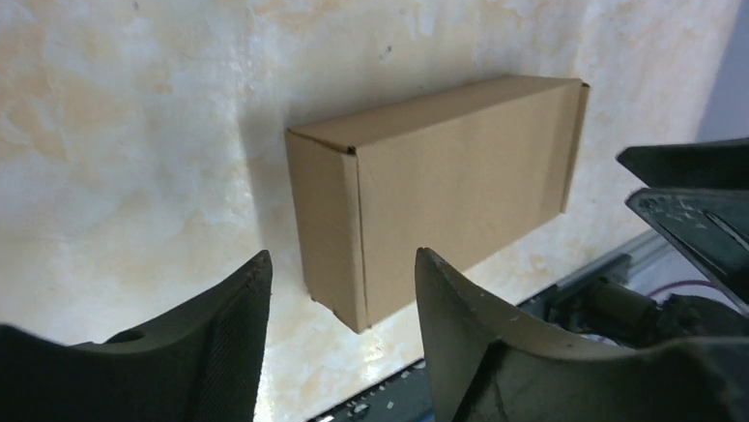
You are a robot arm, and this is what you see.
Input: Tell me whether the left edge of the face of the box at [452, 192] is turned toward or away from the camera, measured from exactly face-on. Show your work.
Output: Normal (right, down, forward): [0.64, 0.31, -0.70]
Result: Toward
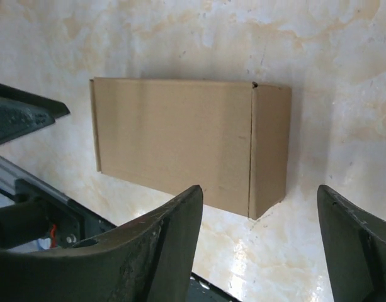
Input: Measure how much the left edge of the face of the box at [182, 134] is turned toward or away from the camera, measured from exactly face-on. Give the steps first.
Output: Normal (right, down, forward): [-0.68, 0.17, -0.72]
Result: 45 degrees away
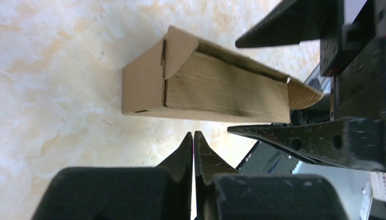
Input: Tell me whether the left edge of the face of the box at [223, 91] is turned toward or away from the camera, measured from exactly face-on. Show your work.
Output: Normal (right, down, forward): [0.59, -0.03, -0.80]
Result: Toward
